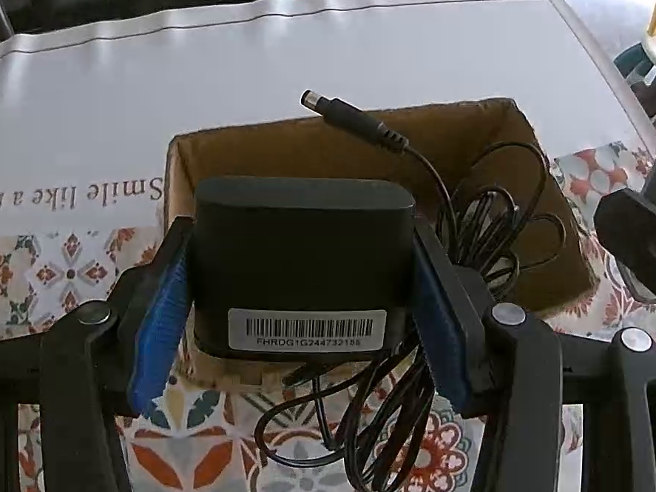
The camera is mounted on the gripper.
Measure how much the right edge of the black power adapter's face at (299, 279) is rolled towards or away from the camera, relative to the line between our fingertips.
0 degrees.
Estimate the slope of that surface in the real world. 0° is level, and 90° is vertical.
33 degrees.
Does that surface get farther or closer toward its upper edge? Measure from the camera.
Closer.
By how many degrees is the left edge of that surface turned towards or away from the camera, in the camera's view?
Towards by 1 degree.
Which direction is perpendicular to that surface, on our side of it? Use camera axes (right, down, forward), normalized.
x=0.07, y=0.22, z=-0.97
